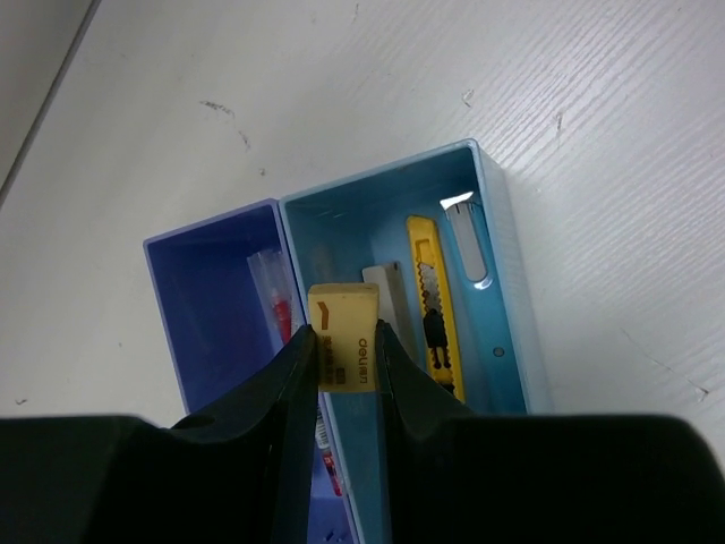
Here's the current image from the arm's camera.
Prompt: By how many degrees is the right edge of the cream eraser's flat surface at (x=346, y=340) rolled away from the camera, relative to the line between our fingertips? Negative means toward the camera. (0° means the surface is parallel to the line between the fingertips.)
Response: -2

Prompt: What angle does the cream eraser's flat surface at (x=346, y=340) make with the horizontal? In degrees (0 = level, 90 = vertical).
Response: 22°

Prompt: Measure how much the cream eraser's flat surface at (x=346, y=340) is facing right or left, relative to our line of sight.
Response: 5° left

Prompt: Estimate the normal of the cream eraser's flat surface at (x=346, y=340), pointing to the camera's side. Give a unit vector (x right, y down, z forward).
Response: (-0.05, 0.05, -1.00)

